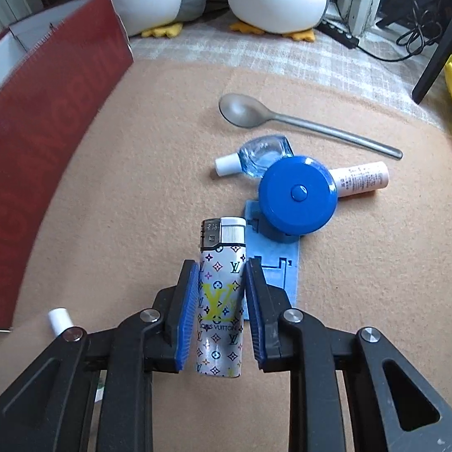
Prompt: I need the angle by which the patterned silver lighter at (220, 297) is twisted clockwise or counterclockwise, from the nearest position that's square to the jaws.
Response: 2° clockwise

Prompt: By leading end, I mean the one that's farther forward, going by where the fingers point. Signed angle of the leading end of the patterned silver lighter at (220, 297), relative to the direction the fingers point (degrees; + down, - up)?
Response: -63

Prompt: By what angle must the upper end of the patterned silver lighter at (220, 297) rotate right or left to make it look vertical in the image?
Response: turn it 2° left

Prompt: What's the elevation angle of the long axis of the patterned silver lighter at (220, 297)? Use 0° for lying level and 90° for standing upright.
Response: 11°

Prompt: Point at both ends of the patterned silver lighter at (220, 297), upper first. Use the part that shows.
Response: (224, 216) and (217, 376)

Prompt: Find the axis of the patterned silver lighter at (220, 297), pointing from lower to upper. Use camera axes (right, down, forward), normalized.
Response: [0.03, -0.99, 0.12]

